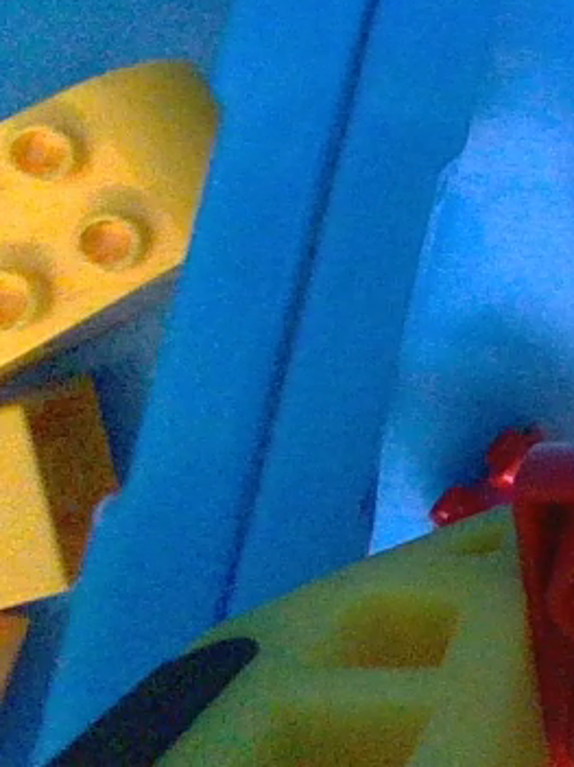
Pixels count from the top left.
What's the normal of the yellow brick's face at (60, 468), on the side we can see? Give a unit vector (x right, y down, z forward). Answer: x=0.91, y=-0.27, z=-0.30
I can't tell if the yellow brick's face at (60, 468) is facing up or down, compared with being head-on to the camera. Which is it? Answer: Up.
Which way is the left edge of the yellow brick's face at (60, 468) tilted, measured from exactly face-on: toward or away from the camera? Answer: Toward the camera.
